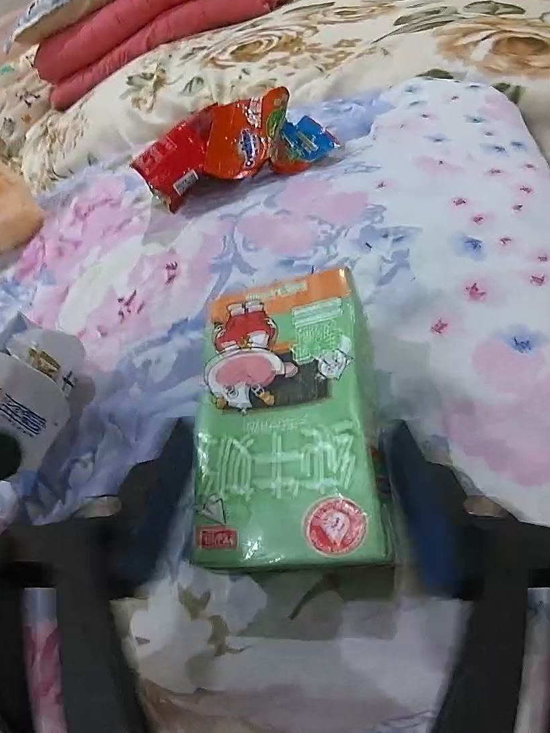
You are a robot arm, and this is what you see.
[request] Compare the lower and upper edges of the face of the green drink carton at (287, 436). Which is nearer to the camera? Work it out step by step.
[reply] Normal (right, down, forward): (-0.35, -0.48, -0.81)
Result: Lower.
